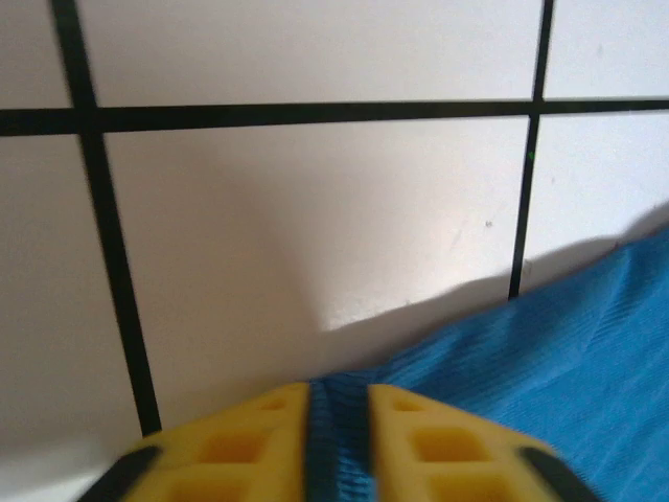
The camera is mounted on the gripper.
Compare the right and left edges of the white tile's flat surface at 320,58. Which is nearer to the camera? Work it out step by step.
Normal (right, down, forward): (0.41, 0.28, -0.87)
Result: Left
